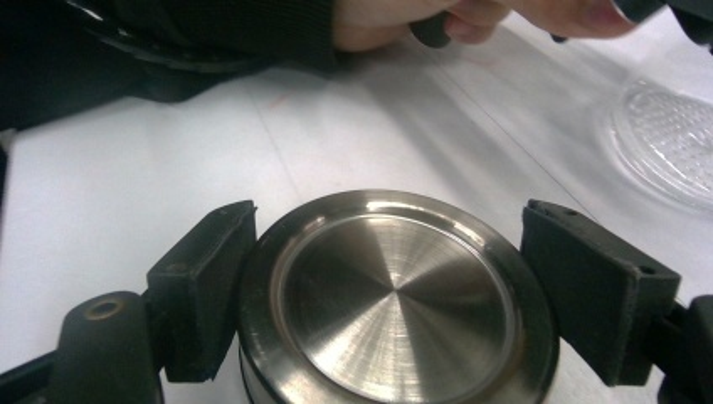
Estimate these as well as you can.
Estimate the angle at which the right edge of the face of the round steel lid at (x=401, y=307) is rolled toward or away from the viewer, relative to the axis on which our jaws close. 2 degrees away
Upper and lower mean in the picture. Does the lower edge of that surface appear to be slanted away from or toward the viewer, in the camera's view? toward
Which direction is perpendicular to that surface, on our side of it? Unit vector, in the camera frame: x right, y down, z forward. [0.05, -0.69, -0.72]
